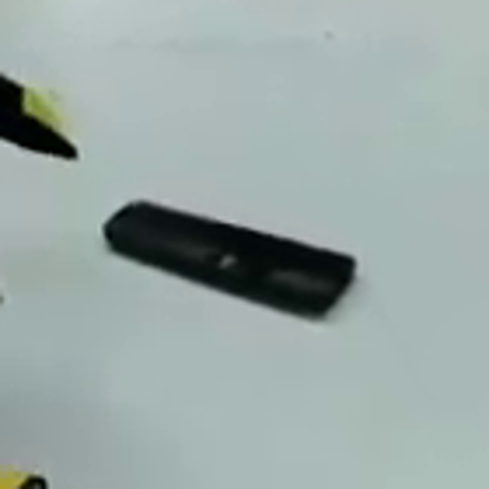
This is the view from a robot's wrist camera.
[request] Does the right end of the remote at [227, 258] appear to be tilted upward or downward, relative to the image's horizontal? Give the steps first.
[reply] Ends: right [351, 293]; left [105, 220]
Result: downward
